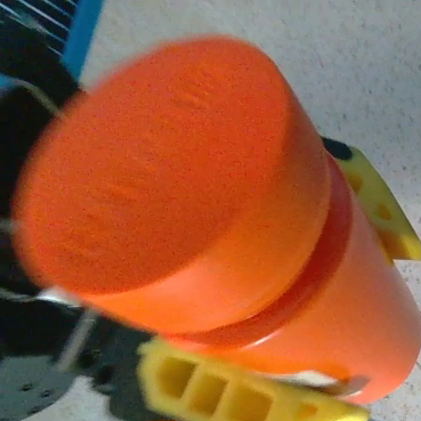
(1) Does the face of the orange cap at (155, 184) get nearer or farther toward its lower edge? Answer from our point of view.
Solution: Nearer.
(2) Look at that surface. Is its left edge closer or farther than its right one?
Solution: Farther.
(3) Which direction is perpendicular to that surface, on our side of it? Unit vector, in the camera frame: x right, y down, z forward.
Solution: x=-0.51, y=-0.47, z=-0.72
